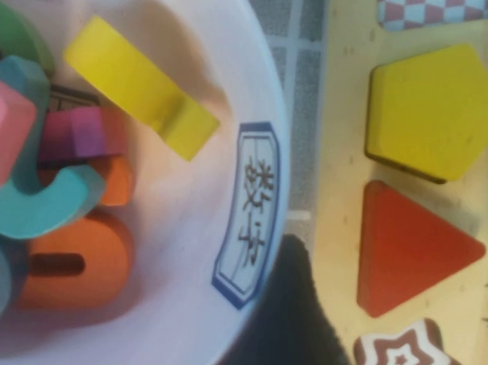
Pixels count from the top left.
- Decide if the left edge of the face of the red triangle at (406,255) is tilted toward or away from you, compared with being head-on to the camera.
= Toward.
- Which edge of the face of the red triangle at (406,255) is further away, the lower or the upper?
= Lower.
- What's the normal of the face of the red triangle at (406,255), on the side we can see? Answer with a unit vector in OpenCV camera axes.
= x=0.09, y=0.09, z=-0.99
